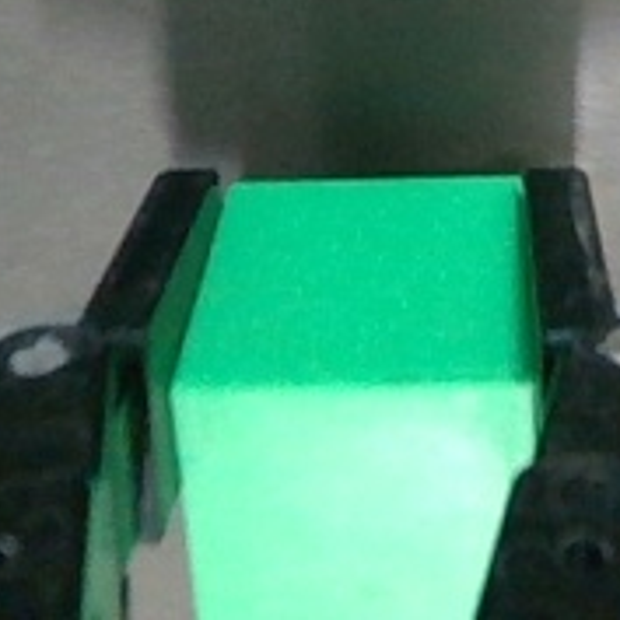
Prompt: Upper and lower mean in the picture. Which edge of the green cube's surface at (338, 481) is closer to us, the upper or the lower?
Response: the upper edge

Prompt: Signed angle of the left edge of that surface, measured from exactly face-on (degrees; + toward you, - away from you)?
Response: -8

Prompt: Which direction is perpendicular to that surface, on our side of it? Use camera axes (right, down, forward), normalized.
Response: (-0.12, 0.63, -0.77)

